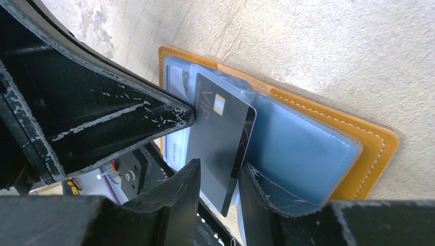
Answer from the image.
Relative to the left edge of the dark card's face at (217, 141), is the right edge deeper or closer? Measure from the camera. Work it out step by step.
Normal (right, down, forward): [-0.77, 0.19, -0.61]
Result: closer
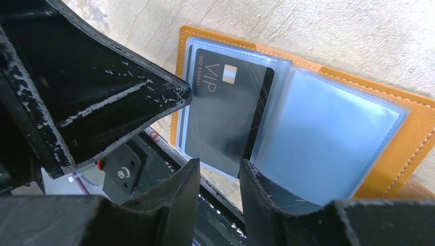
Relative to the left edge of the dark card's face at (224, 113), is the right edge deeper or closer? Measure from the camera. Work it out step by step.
Normal (right, down, forward): [-0.49, 0.32, -0.81]
Result: closer
